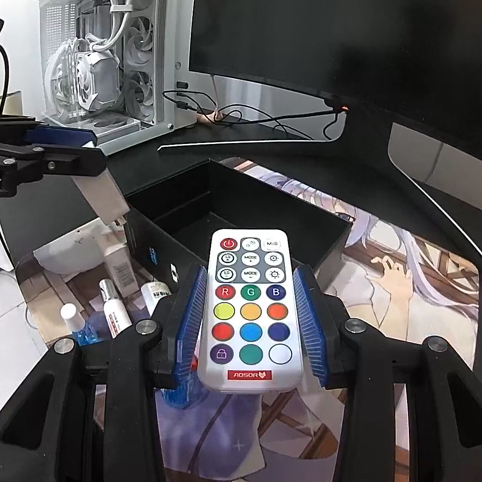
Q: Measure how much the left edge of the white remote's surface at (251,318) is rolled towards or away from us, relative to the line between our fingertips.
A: 0°
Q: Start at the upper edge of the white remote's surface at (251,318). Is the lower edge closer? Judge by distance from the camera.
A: Yep
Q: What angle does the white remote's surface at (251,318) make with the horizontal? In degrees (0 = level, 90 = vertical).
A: 7°
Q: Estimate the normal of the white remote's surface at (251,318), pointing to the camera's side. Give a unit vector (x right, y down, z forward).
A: [-0.01, -0.68, -0.73]
